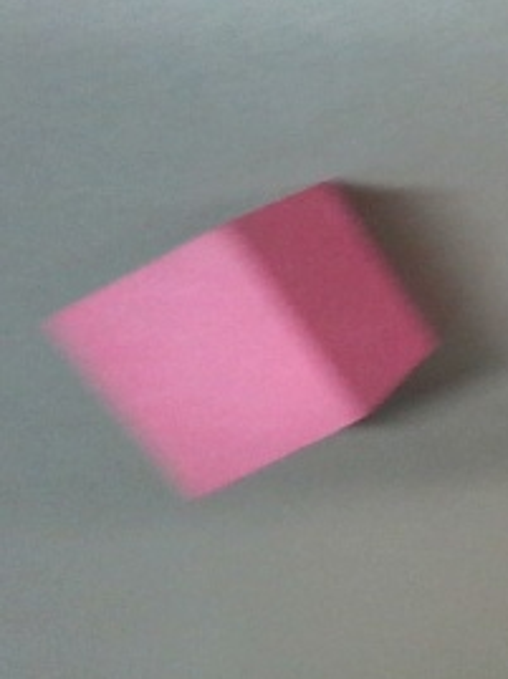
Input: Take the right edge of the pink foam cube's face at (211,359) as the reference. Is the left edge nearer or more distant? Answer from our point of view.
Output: More distant.
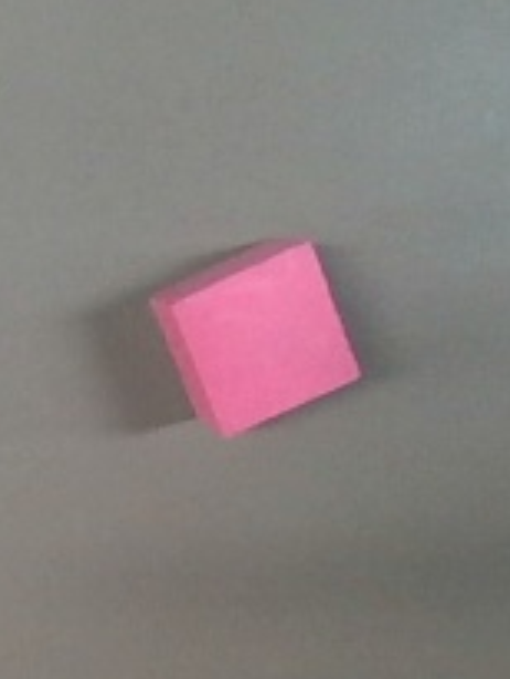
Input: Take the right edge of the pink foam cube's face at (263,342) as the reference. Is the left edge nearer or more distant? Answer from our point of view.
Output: Nearer.
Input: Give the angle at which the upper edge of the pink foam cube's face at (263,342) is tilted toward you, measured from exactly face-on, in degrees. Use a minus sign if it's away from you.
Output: 4
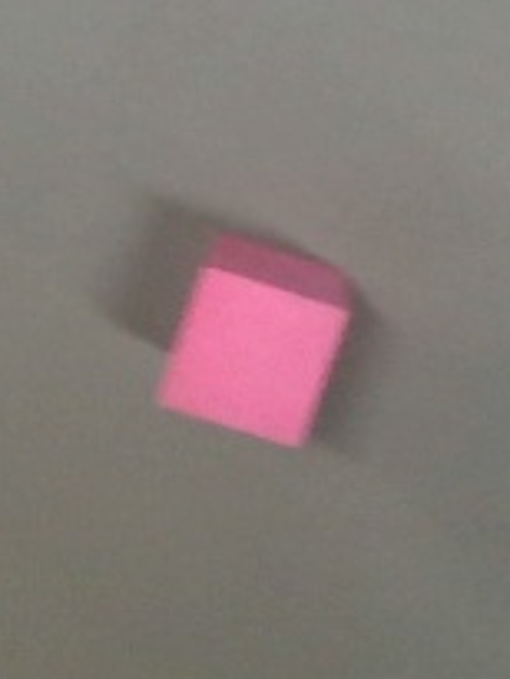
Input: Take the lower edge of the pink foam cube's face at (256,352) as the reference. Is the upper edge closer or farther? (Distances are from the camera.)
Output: Closer.
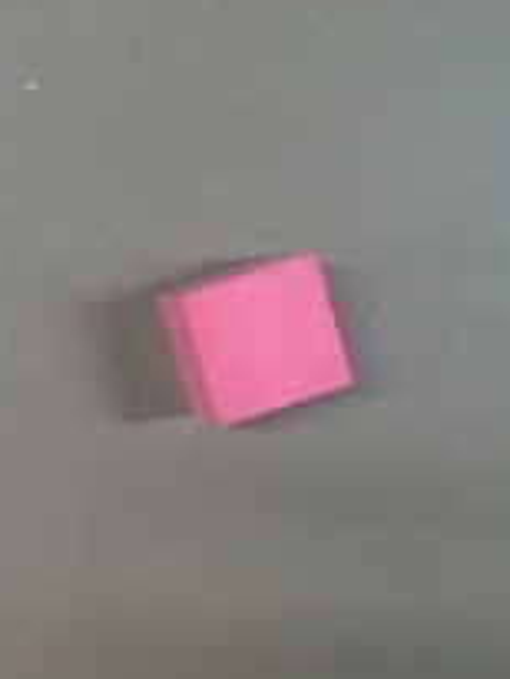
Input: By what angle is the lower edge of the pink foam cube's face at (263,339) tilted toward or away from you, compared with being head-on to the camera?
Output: Away by 2°.
